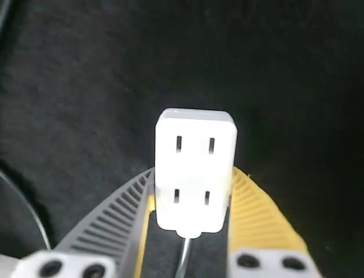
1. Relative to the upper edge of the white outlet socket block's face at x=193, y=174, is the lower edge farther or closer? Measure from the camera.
Farther.
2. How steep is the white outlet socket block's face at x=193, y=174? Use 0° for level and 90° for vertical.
1 degree.
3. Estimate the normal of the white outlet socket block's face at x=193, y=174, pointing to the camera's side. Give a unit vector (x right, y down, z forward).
x=-0.07, y=0.37, z=-0.93
